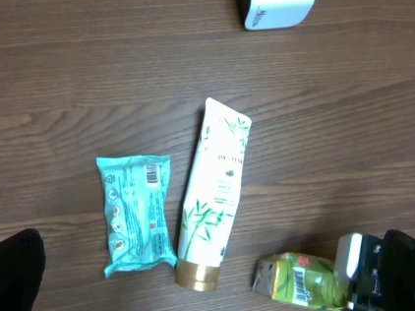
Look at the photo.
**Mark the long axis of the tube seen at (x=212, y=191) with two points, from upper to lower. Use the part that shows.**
(x=229, y=102) and (x=193, y=289)

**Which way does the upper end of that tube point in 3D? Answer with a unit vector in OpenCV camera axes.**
(0.19, -0.96, 0.19)

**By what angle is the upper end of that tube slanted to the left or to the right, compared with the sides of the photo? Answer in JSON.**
{"direction": "right", "degrees": 11}

